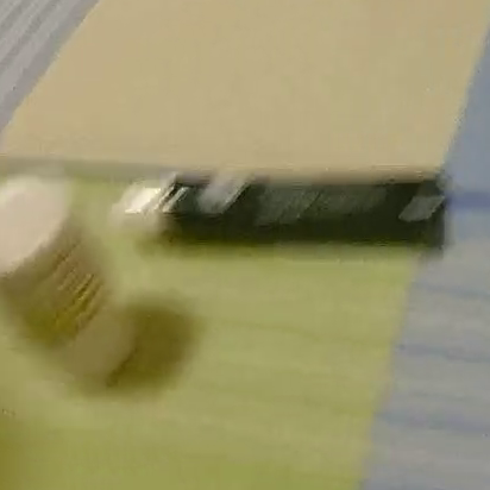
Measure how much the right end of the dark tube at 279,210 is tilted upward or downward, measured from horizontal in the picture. Downward by 1 degree.
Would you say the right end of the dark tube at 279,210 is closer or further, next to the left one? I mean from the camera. Closer.
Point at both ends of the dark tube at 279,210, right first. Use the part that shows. 445,215 and 114,209
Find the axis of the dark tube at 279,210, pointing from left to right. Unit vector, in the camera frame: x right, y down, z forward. x=0.97, y=0.03, z=-0.22
